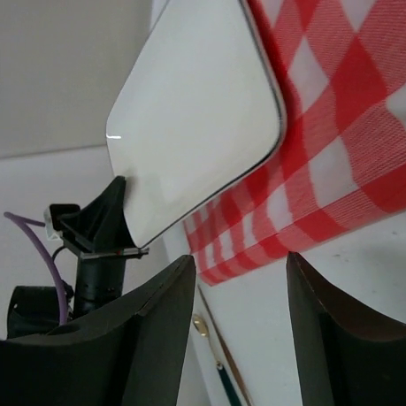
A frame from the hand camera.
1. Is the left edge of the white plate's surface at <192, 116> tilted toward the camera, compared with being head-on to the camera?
No.
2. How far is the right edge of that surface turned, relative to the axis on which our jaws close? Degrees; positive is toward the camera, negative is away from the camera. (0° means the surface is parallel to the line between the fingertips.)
48
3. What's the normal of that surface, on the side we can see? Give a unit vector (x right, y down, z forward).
(-0.83, 0.12, -0.54)
